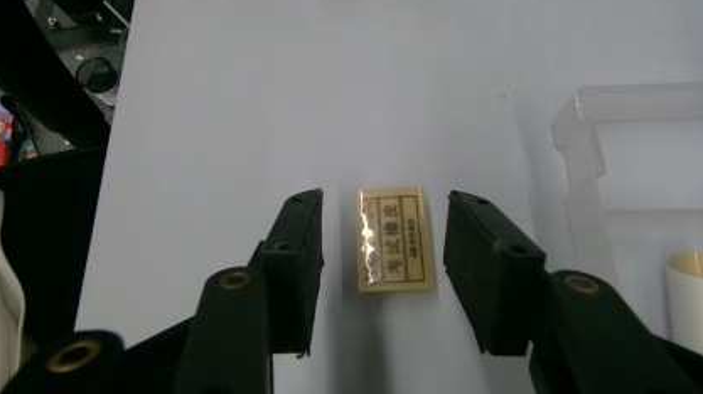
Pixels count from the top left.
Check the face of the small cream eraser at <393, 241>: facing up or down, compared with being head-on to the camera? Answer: up
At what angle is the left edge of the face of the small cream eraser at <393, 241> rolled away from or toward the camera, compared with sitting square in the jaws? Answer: 6° away from the camera
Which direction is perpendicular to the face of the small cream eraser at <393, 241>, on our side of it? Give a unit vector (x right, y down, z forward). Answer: [-0.09, -0.30, -0.95]
